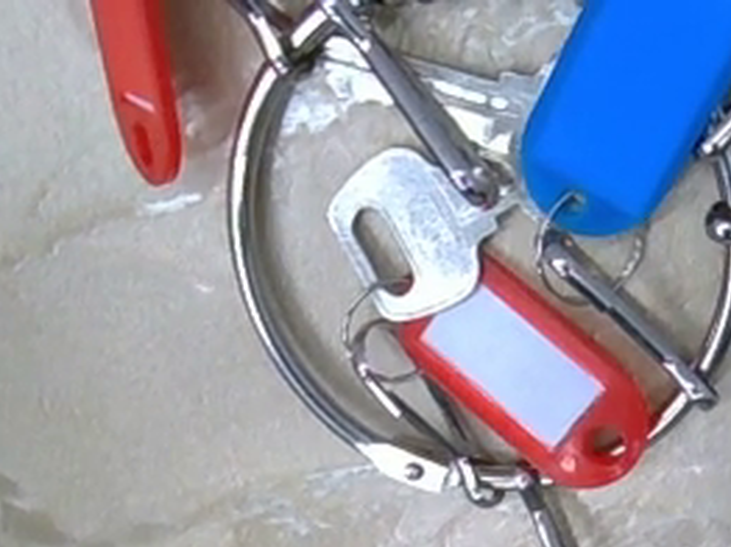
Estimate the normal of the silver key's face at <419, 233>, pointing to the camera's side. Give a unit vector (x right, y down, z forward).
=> [-0.39, 0.21, -0.90]
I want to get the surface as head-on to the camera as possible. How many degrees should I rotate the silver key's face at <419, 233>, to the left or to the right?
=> turn it 21° right
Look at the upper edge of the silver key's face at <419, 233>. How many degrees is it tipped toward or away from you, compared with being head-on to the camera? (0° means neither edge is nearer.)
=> 11° toward
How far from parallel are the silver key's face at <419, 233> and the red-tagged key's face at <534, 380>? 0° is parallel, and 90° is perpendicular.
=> 5°
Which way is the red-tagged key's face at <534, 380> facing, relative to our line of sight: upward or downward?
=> down
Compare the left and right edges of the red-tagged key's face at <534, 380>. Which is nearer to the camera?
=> right
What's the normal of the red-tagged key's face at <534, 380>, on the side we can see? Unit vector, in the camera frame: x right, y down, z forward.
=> [-0.38, 0.12, -0.92]
